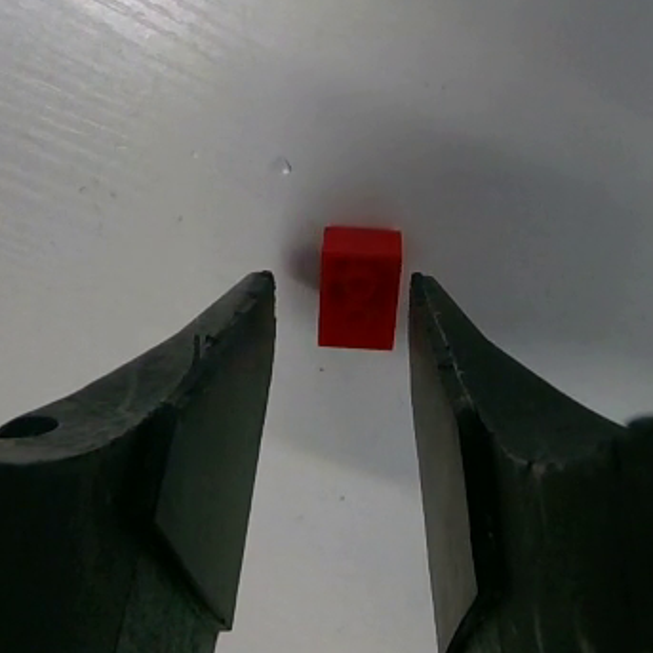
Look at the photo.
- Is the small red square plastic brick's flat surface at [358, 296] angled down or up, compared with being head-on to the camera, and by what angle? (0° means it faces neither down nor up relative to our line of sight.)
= down by 34°
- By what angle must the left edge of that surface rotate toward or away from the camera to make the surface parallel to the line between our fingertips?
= 0°
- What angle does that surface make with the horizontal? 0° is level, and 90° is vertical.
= 2°
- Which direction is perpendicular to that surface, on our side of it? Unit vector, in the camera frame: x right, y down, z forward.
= [-0.05, 0.58, -0.81]
